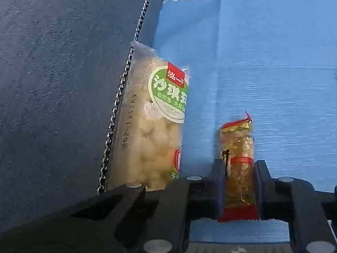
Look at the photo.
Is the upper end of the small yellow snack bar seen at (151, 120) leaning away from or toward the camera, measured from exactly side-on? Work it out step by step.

Ends: upper (164, 47); lower (142, 193)
Axis, lower to upper (right, down, forward): [0.11, -0.90, 0.42]
Result: Away from the camera.

